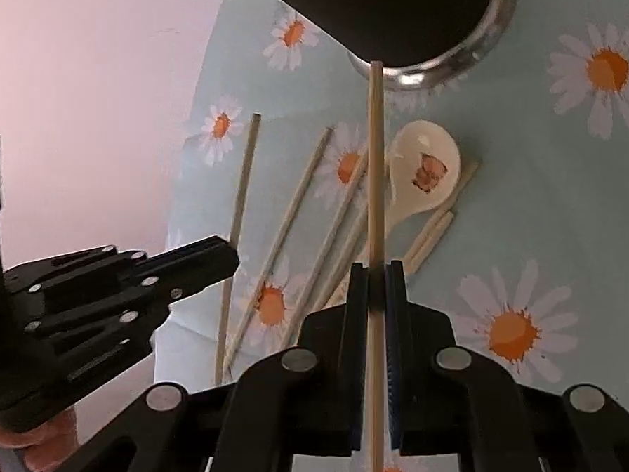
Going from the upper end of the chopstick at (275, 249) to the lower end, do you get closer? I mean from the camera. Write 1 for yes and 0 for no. 0
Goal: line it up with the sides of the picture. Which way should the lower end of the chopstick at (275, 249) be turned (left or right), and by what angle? Turn it right by 23°
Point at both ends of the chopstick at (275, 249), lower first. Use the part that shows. (225, 372) and (330, 126)
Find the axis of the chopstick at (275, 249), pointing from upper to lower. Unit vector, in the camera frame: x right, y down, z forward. (-0.40, 0.89, 0.20)
